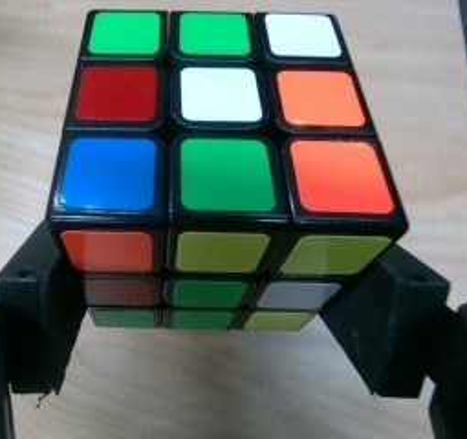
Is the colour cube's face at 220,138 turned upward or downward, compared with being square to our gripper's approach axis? Up
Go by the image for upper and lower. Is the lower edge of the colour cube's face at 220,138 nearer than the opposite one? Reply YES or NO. YES
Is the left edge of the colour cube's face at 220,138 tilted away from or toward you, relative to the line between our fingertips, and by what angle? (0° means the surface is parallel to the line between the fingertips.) Away by 1 degree
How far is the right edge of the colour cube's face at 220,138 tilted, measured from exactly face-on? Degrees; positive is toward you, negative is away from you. -8
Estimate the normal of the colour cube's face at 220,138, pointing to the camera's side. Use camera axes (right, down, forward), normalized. [0.15, -0.43, -0.89]
